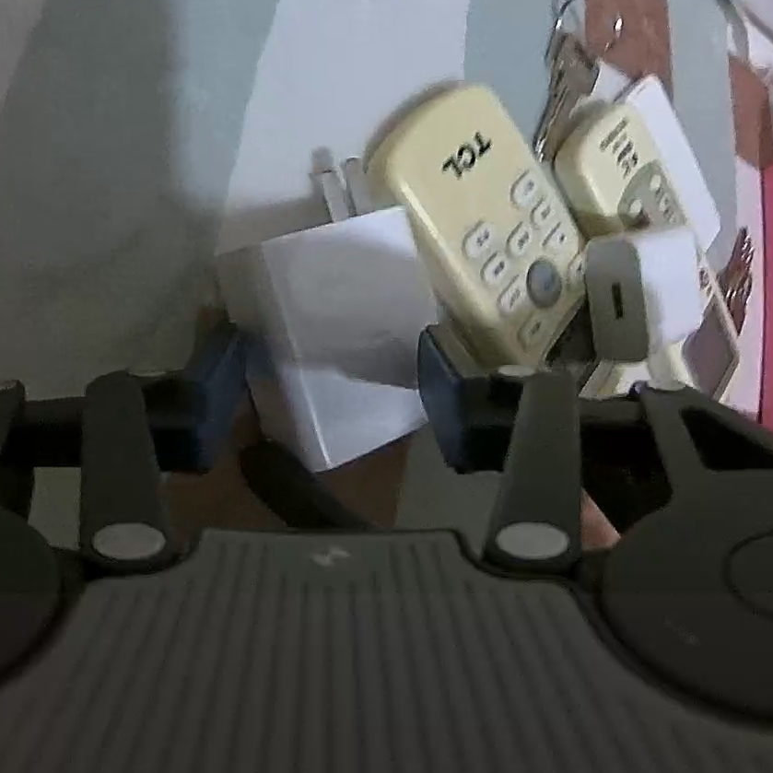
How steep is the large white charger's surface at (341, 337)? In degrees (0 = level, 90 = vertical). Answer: 4 deg
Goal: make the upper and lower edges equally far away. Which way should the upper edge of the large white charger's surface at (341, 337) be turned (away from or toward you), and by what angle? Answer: turn it 1 deg away from me
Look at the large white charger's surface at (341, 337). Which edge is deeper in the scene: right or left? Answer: the right edge
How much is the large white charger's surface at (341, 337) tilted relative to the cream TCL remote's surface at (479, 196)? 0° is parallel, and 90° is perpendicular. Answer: 2 deg
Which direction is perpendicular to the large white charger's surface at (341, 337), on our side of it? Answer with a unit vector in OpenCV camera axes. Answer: x=0.50, y=0.07, z=-0.86
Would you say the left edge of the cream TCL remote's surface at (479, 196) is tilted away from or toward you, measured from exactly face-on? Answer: toward me
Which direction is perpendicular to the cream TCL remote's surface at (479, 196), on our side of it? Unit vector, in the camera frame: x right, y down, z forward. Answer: x=0.54, y=0.06, z=-0.84
